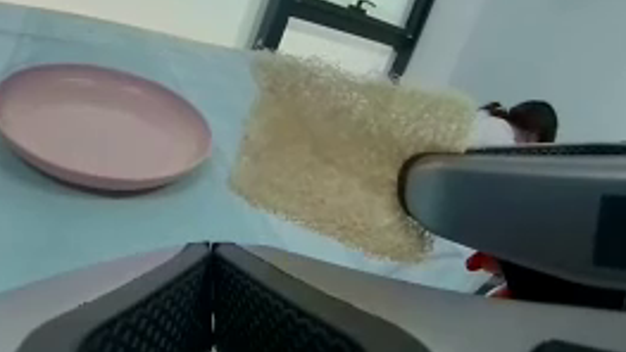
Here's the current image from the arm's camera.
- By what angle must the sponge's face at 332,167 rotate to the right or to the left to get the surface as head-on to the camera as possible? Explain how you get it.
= Normal (right, down, forward): [-0.19, 0.35, -0.92]
Result: Turn it to the right by 8 degrees.
